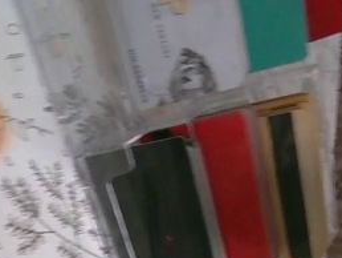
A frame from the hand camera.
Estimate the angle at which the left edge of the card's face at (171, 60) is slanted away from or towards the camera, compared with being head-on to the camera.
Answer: away by 14°
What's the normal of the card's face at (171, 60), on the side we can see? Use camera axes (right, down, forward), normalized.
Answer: [-0.24, 0.24, -0.94]
